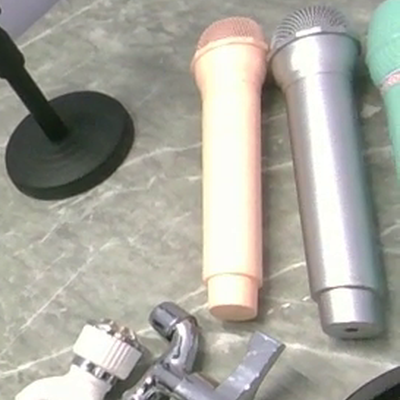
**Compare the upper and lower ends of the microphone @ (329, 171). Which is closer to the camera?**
Lower.

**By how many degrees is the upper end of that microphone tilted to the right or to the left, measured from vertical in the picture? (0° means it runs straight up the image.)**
Left by 8°.

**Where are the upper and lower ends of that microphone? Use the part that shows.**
(306, 7) and (354, 337)

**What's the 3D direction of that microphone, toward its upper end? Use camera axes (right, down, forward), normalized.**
x=-0.04, y=-0.86, z=0.50

